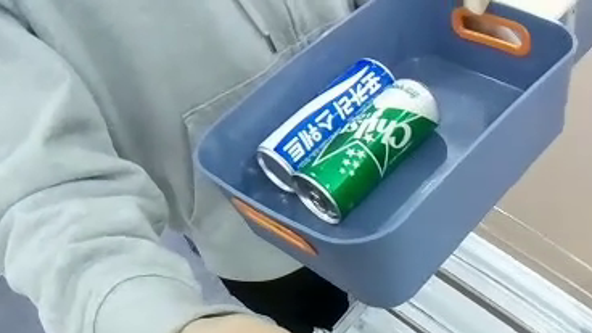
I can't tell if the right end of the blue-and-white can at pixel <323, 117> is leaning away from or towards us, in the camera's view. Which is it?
away

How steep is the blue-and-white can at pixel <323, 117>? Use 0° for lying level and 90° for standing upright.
0°

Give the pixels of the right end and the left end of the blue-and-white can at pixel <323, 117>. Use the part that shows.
<383, 65> and <264, 172>

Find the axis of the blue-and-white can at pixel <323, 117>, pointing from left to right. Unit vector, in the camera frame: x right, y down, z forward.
(0.67, -0.66, 0.33)

